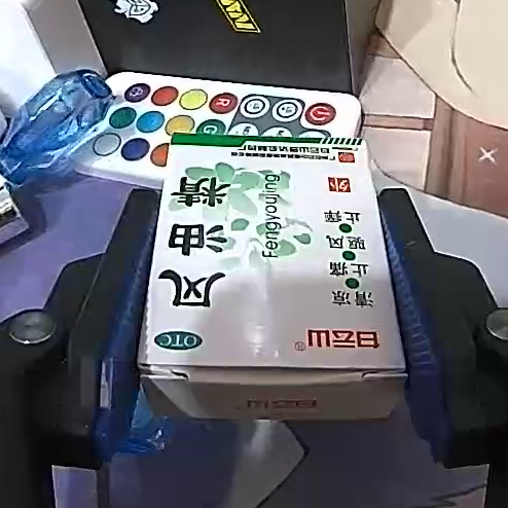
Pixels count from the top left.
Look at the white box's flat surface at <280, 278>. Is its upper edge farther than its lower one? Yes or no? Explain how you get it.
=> Normal (right, down, forward): x=0.03, y=-0.61, z=-0.80
Result: yes
